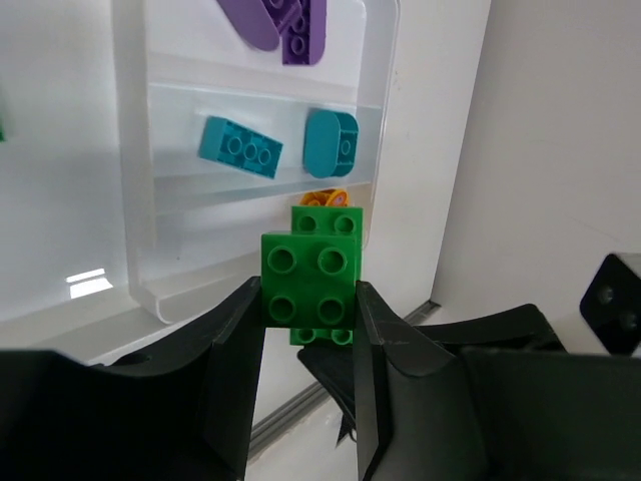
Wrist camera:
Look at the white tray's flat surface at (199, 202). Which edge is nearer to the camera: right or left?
left

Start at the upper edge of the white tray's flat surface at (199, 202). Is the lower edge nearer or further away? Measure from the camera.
further away

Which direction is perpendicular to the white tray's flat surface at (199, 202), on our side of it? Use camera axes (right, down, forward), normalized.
(0.78, 0.27, -0.57)

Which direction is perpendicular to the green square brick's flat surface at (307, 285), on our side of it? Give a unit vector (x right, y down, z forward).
(-0.12, -0.05, -0.99)

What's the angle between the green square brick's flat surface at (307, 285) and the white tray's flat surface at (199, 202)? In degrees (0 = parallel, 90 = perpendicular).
63 degrees

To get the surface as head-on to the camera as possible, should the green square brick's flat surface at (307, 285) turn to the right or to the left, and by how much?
turn it 9 degrees right

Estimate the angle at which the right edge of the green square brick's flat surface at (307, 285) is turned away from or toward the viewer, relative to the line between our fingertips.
7 degrees toward

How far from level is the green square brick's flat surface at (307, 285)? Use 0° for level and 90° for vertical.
63 degrees

